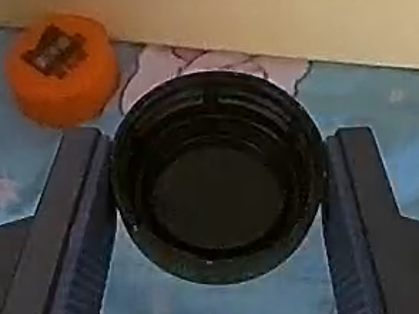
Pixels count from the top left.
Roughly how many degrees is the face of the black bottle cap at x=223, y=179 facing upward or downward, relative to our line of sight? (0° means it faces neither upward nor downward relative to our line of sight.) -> 2 degrees down.
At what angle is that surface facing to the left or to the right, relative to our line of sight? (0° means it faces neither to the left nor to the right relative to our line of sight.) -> 6 degrees left.
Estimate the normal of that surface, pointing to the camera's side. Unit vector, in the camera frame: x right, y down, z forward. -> x=-0.11, y=0.01, z=-0.99
